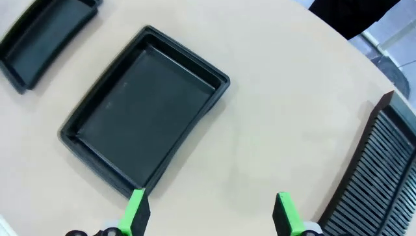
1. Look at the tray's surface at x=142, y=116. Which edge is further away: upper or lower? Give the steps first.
Normal (right, down, forward): [0.08, -0.21, -0.97]
Result: the upper edge
